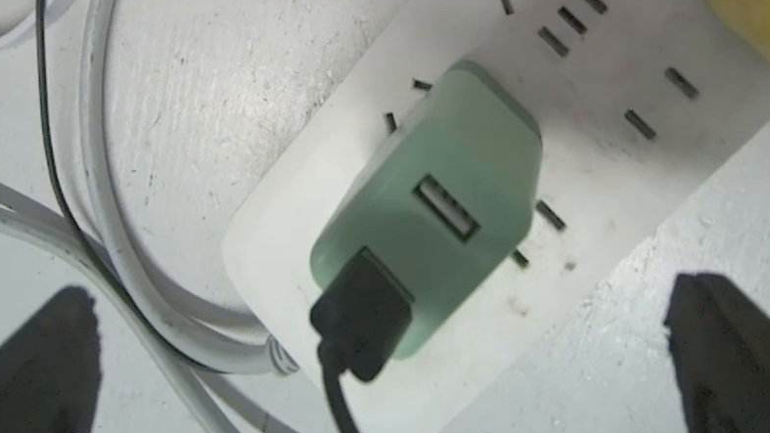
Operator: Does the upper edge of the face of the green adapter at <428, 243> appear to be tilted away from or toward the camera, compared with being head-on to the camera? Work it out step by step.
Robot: Normal (right, down, forward): (-0.13, 0.36, -0.93)
Result: toward the camera
